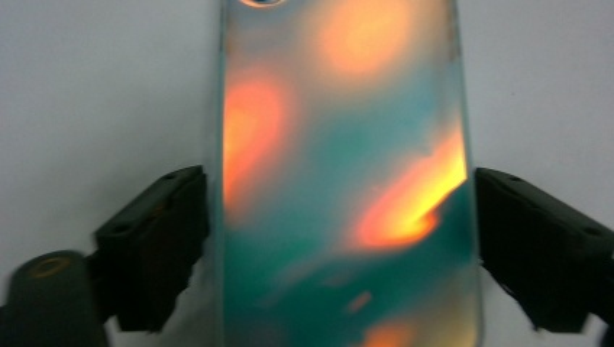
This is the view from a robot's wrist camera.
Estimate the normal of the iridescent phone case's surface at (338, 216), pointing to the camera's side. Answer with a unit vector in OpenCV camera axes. (0.02, -0.10, -0.99)
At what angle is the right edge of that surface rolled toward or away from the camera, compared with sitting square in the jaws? 1° away from the camera
